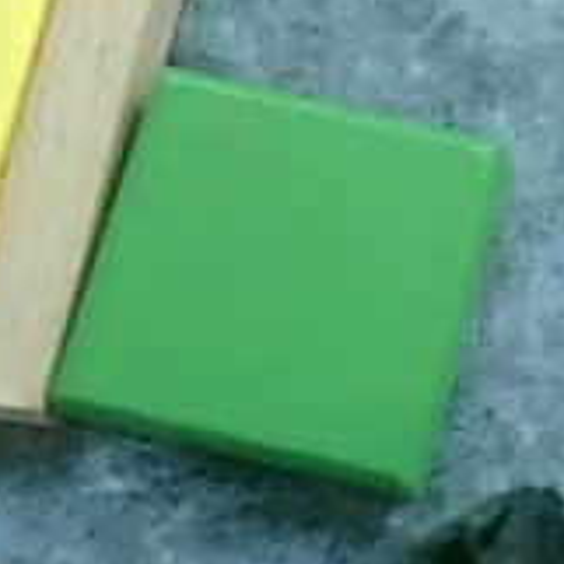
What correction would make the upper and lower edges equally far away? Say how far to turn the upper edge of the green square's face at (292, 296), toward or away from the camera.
turn it 15 deg toward the camera
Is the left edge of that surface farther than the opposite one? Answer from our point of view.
yes
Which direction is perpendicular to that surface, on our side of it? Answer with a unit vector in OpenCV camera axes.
x=-0.19, y=-0.27, z=-0.95
